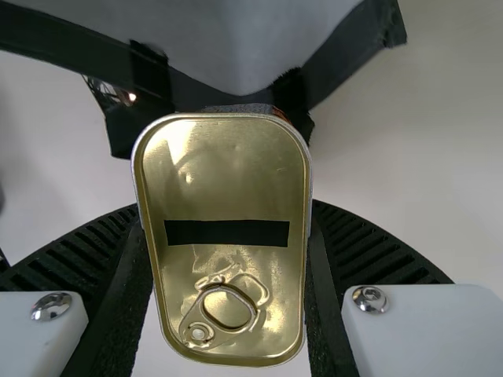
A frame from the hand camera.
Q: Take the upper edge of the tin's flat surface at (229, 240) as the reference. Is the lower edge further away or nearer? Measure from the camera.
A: Further away
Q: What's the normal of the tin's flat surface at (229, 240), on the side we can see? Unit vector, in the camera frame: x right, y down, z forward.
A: x=-0.07, y=0.26, z=-0.96
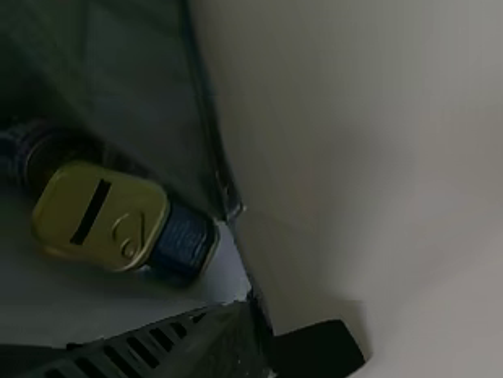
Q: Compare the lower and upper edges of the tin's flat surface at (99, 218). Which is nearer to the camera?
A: The lower edge
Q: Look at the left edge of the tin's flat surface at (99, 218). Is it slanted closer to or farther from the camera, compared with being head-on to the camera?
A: Farther from the camera
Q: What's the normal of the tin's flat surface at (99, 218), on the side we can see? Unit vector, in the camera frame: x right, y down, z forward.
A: x=-0.59, y=-0.42, z=-0.69
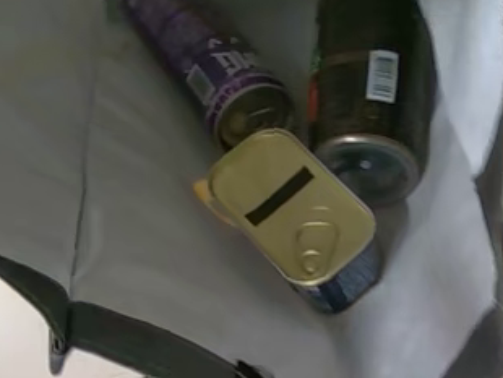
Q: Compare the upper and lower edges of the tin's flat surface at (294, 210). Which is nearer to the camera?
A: The lower edge
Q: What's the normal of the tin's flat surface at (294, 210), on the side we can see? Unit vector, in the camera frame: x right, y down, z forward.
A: x=-0.34, y=-0.55, z=-0.76
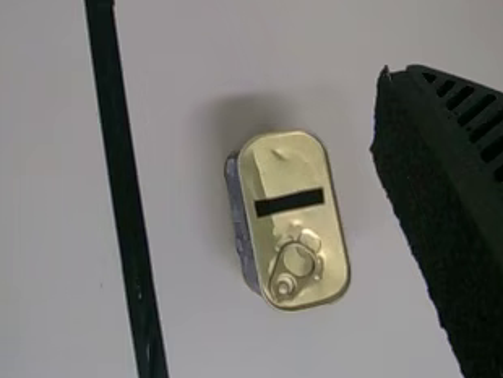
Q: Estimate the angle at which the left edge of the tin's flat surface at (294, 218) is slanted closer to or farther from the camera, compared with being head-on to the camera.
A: Closer to the camera by 19°
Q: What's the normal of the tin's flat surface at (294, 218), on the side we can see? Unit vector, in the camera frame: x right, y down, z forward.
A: x=0.26, y=-0.03, z=-0.97
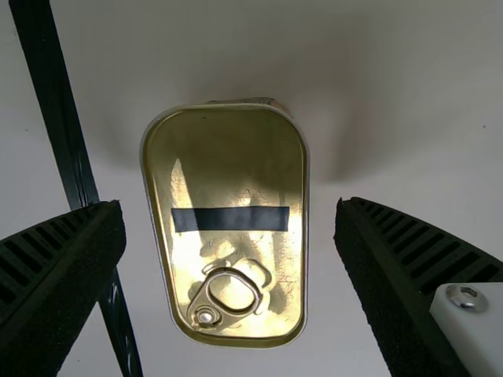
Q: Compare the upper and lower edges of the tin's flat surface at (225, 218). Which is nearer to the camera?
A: The upper edge
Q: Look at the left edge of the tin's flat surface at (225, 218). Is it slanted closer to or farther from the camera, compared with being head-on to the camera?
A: Farther from the camera
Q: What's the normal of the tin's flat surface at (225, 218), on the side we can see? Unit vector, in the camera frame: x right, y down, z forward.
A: x=-0.10, y=0.36, z=-0.93
